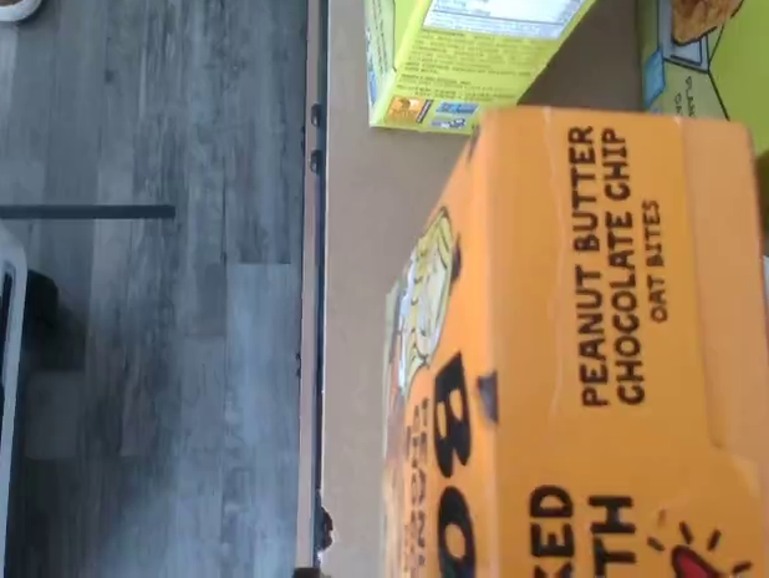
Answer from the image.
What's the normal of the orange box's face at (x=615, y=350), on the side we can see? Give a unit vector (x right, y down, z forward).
x=0.05, y=-0.25, z=-0.97

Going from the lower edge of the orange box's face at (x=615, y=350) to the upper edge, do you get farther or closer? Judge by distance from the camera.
Farther

